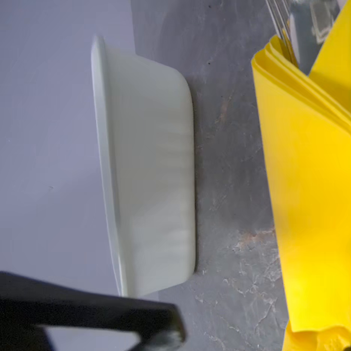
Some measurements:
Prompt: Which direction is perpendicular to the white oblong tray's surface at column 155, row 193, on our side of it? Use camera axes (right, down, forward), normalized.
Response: [0.35, 0.15, -0.92]

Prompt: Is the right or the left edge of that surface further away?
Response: The right edge.

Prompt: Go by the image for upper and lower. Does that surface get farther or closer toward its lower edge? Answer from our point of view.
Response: Farther.

